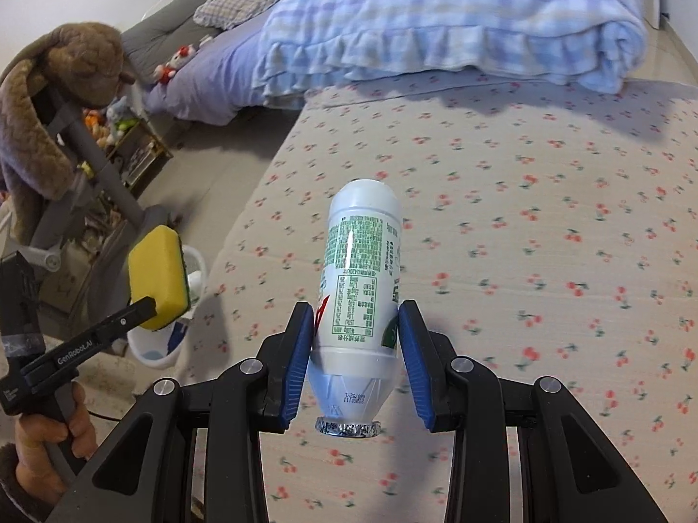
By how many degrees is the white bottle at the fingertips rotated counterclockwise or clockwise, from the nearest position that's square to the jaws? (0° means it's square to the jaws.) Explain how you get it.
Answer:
Ends: upper (x=367, y=179); lower (x=345, y=436)
Axis, lower to upper (right, down, forward): [0.09, -0.92, 0.39]
Fingers: [0.02, -0.34, 0.94]
Result: 6 degrees CW
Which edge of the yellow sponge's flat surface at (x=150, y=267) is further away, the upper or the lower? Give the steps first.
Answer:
Normal (right, down, forward): [-0.31, -0.28, -0.91]
Result: upper
